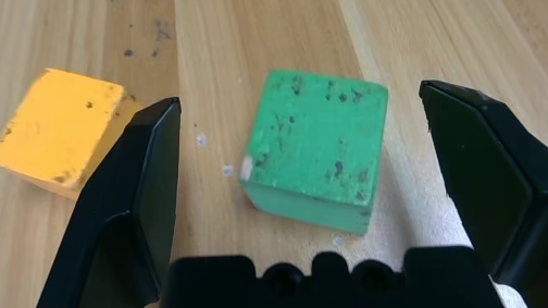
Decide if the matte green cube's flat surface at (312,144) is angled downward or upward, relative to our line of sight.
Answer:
Upward
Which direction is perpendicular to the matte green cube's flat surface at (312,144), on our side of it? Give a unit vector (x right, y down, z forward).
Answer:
[-0.11, -0.35, -0.93]
